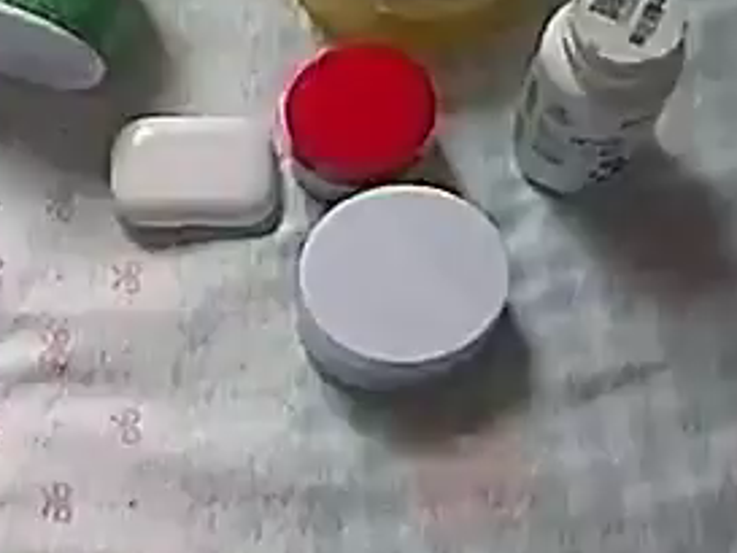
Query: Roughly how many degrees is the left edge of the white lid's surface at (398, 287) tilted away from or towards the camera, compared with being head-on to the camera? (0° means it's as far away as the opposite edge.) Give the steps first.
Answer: Normal (right, down, forward): [0.06, -0.33, -0.94]
Result: Towards by 4°.
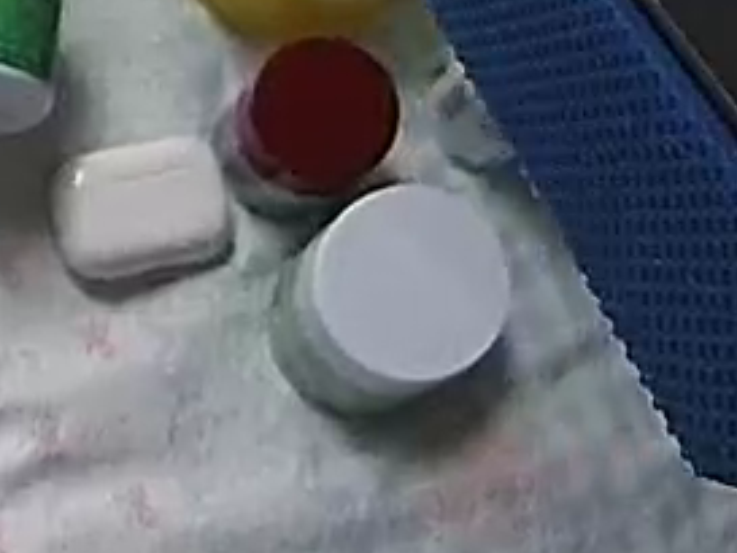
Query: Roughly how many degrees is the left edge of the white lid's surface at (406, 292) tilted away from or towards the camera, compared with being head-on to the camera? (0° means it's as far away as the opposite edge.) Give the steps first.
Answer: Normal (right, down, forward): [0.38, -0.28, -0.88]
Result: Towards by 24°.
